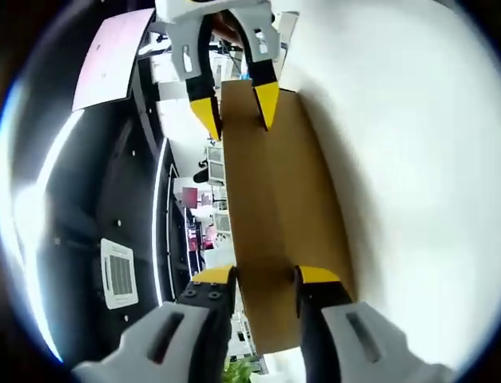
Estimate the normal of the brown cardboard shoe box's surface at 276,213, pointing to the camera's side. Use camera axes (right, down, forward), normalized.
x=0.21, y=-0.36, z=-0.91
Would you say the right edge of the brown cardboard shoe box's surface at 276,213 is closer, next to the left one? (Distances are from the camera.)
No.
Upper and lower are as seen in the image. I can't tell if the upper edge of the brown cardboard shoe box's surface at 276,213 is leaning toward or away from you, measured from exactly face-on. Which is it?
Away.
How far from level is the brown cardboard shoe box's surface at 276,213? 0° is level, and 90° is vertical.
89°.
